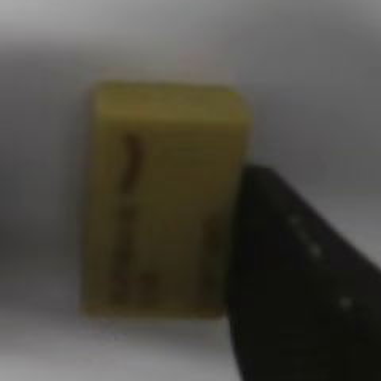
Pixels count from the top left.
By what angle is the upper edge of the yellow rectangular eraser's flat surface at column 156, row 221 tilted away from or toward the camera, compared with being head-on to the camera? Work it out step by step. Normal (right, down, forward): [0.15, 0.51, -0.85]
Result: 33° toward
